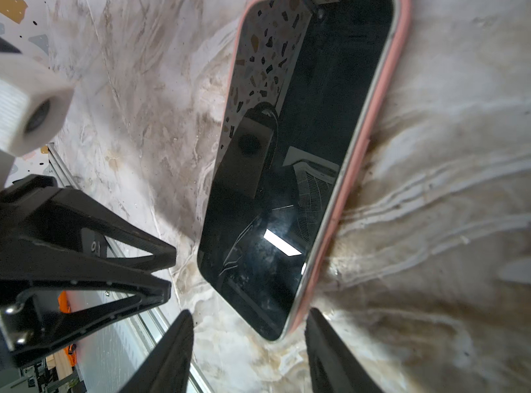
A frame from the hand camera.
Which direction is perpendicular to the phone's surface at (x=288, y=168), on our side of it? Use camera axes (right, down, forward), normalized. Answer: [-0.57, 0.08, -0.82]
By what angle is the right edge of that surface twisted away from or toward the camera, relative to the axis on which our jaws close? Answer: toward by 39°
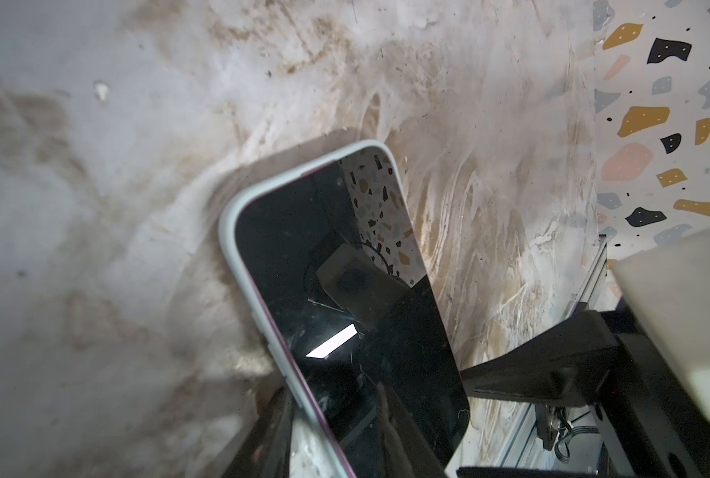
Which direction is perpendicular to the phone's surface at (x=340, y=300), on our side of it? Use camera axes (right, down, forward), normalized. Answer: [0.64, -0.06, -0.76]
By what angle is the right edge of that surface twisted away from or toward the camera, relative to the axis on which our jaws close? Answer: away by 35°
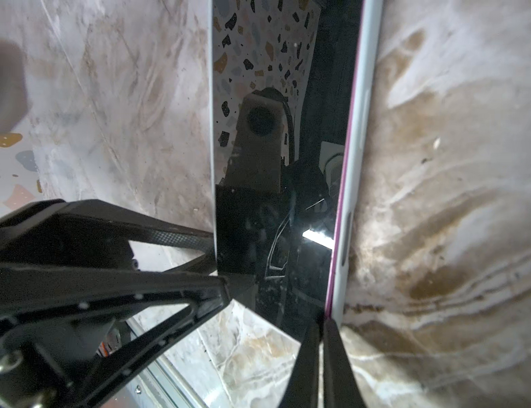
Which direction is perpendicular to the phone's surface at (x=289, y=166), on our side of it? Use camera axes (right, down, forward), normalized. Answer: [-0.67, 0.18, -0.72]
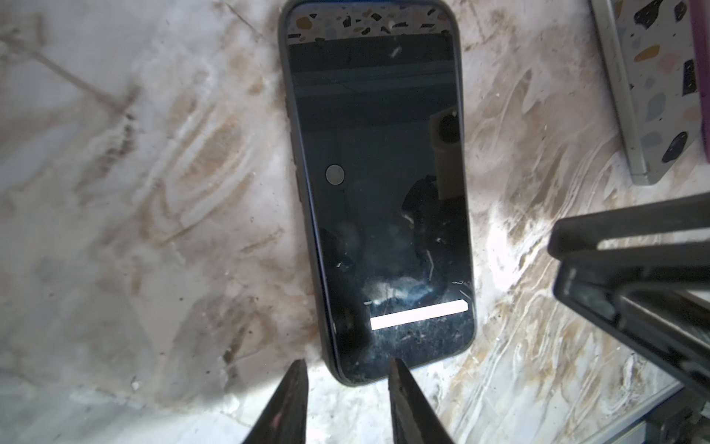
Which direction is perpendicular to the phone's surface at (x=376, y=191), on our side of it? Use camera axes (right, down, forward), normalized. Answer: [0.29, 0.08, -0.95]
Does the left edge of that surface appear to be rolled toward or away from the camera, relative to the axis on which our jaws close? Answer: toward
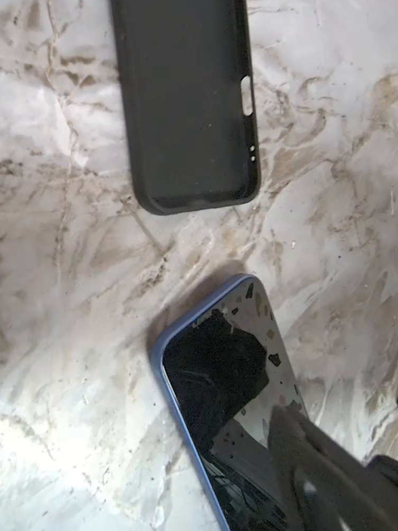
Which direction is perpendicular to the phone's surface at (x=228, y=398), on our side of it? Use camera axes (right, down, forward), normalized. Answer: [0.66, 0.08, -0.75]
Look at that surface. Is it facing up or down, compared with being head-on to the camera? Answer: down
